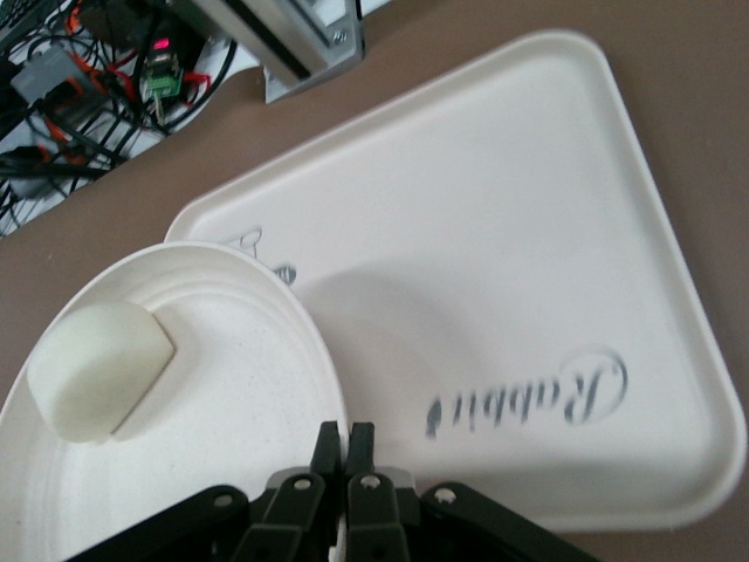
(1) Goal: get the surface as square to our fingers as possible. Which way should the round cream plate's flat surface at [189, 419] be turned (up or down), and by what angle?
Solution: Turn it down by 24 deg.
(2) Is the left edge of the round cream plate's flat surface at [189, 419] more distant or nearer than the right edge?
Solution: More distant.
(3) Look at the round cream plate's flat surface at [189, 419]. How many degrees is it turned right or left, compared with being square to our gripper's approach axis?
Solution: Left by 24 deg.
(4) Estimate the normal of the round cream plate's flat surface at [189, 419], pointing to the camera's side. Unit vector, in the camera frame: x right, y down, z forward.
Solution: [-0.39, -0.27, -0.88]
